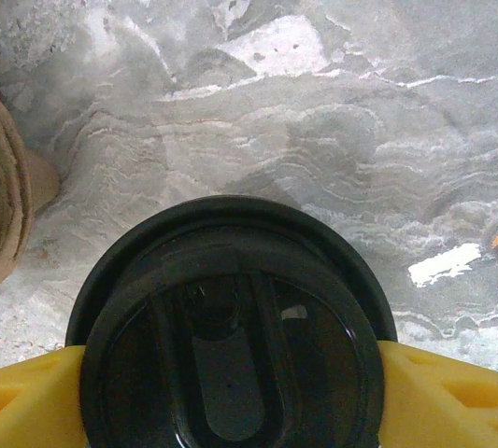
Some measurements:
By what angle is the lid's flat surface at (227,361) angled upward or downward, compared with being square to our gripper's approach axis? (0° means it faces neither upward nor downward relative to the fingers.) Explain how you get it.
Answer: Normal (right, down, forward): x=0.09, y=0.07, z=-0.99
Fingers: x=-0.06, y=-0.43, z=0.90
Result: 21° up
